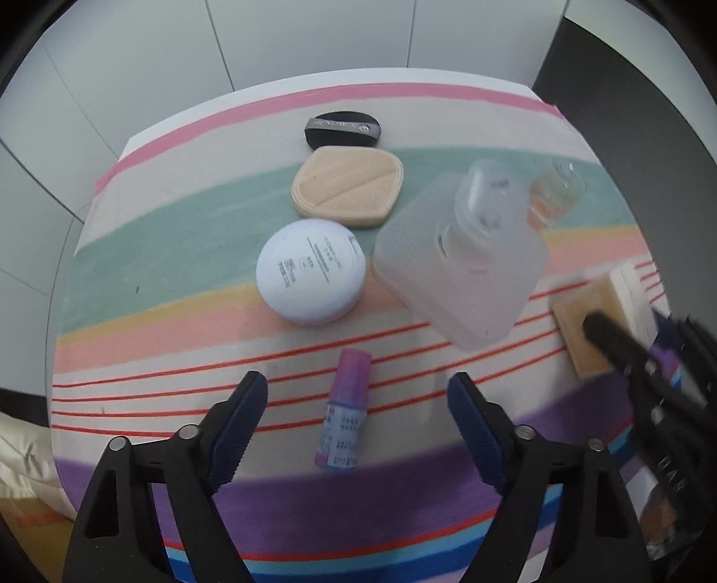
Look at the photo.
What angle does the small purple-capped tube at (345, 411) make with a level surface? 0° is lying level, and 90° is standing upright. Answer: 2°.
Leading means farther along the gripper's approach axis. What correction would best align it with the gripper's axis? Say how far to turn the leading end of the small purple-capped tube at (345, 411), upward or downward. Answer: Turn it 56° down.
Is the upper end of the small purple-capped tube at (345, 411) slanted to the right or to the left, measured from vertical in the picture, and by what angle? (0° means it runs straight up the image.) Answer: 10° right.
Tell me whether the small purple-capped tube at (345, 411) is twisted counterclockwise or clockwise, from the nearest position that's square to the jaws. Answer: CW.
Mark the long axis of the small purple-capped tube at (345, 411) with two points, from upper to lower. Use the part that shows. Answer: (355, 348) and (334, 472)
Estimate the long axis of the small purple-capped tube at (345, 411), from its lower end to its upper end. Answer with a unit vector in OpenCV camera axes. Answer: (0.16, -0.92, 0.36)
